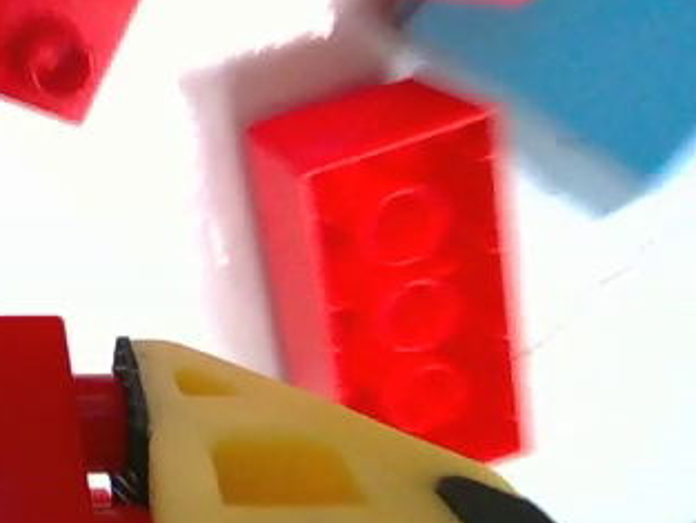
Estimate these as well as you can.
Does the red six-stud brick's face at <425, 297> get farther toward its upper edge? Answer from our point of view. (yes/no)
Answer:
no
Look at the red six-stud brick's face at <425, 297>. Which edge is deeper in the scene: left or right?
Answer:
right
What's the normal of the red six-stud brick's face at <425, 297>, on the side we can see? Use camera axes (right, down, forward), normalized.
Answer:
(0.43, 0.45, -0.78)
